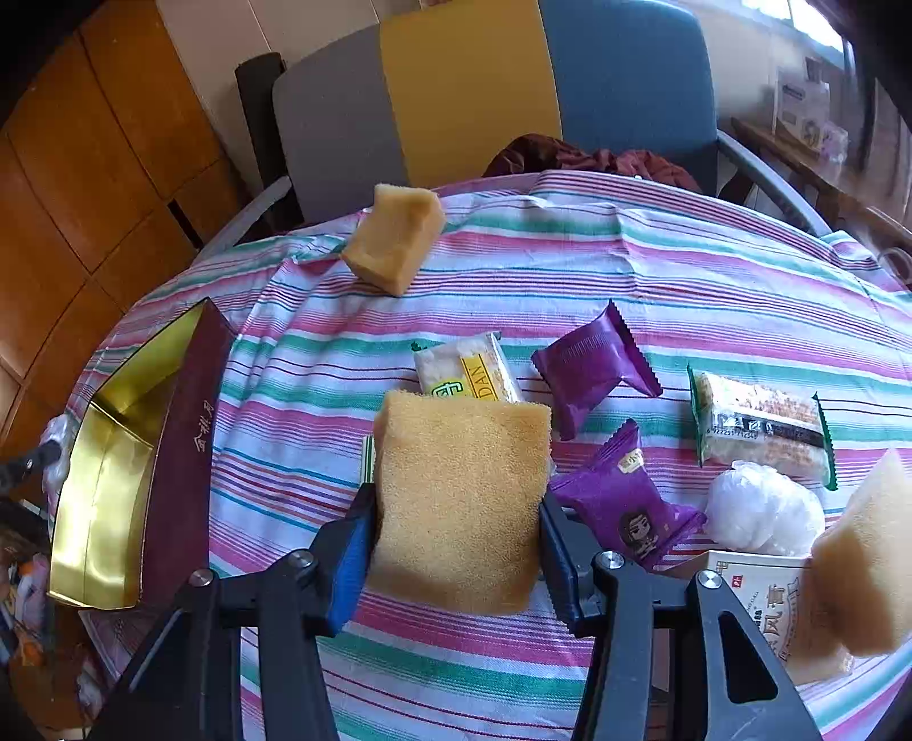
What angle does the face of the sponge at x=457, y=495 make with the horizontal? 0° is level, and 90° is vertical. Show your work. Normal (right, down, forward): (0.20, -0.46, -0.87)
Up: (-0.20, -0.60, -0.77)
Result: 25°
